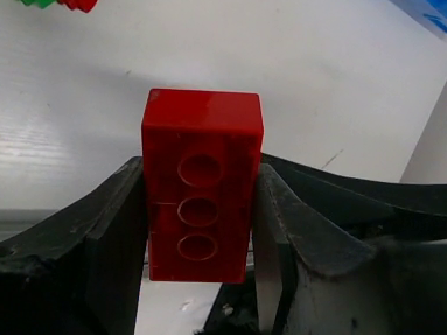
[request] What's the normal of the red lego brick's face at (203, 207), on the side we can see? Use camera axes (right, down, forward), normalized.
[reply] (0.03, 0.63, -0.77)
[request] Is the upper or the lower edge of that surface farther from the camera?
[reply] The lower edge.
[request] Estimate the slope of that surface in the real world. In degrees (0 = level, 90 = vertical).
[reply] 39 degrees.
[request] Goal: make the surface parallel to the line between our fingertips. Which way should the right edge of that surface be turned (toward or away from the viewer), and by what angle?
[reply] Turn it 2 degrees toward the viewer.
